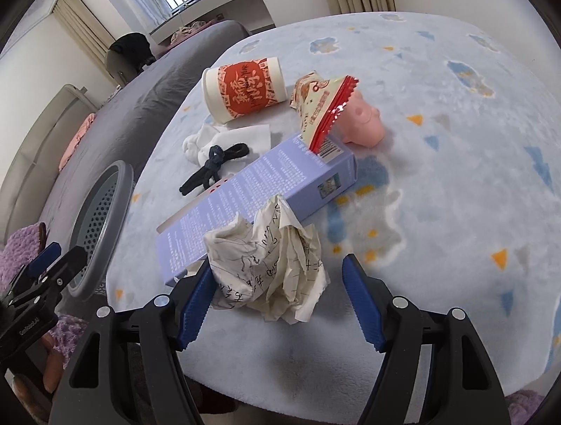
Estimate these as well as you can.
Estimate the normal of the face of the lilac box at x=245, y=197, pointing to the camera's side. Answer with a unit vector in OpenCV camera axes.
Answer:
[-0.35, -0.44, -0.82]
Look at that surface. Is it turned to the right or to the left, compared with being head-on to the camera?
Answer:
To the left
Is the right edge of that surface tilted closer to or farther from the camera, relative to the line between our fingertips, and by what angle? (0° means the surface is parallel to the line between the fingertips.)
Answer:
Closer to the camera by 20°
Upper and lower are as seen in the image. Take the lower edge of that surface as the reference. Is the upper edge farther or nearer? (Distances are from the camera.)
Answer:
Farther
